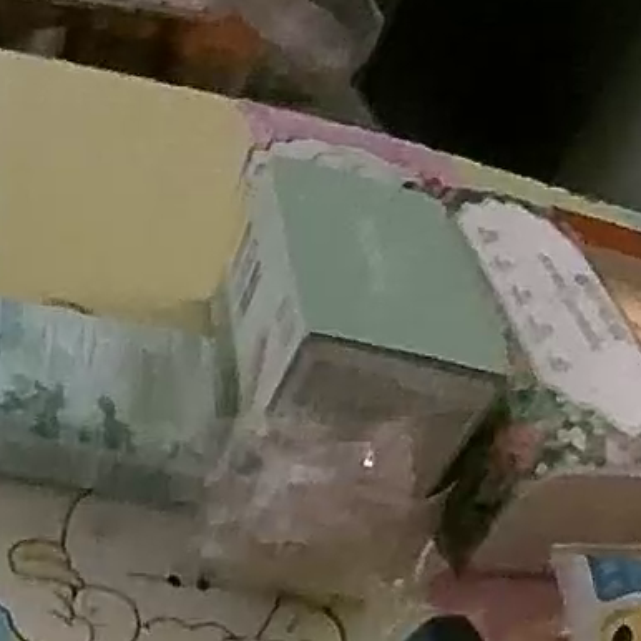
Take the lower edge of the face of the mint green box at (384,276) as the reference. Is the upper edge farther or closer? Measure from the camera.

Farther.

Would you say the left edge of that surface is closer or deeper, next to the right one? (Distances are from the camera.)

Closer.

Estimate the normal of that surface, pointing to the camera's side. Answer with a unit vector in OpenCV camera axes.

(0.36, -0.73, -0.58)

